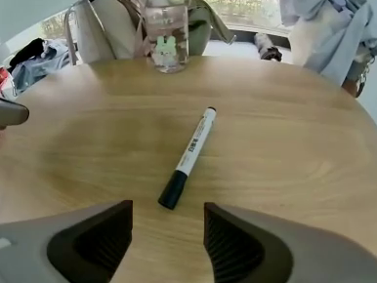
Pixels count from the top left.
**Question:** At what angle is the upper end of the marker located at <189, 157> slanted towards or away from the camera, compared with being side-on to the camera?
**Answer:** Away by 29 degrees.

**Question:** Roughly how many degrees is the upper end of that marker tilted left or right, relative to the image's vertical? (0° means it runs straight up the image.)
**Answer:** Right by 26 degrees.

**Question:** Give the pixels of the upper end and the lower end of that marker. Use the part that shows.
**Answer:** <212, 108> and <164, 206>

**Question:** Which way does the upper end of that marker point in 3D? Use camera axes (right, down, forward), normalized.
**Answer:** x=0.40, y=-0.77, z=0.51

